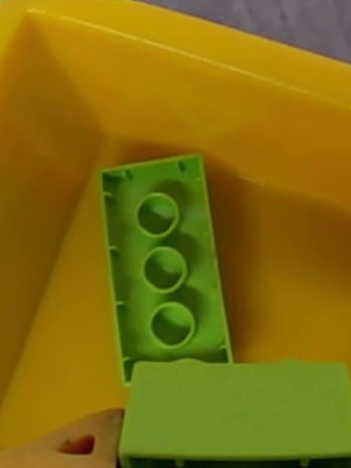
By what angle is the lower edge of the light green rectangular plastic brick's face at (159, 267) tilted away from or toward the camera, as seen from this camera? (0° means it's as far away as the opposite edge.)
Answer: toward the camera by 7 degrees
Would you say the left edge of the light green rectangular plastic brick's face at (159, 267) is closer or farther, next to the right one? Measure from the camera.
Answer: farther
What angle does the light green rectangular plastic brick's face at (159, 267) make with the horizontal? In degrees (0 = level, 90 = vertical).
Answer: 2 degrees
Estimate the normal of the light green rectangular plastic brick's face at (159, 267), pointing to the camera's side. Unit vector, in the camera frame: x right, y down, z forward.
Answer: [-0.17, -0.17, -0.97]
